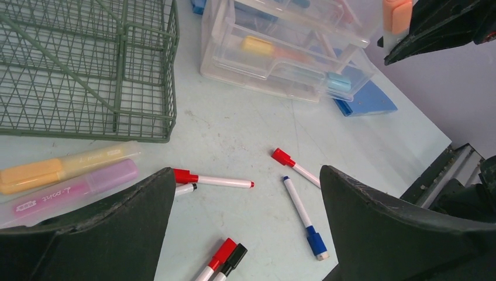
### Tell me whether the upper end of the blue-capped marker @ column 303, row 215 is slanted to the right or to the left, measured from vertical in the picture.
to the left

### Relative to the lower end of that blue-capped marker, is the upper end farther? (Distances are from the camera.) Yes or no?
yes

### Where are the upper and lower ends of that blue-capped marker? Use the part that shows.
column 285, row 176 and column 324, row 259

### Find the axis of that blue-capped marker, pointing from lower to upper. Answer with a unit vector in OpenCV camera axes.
[-0.34, -0.80, 0.48]

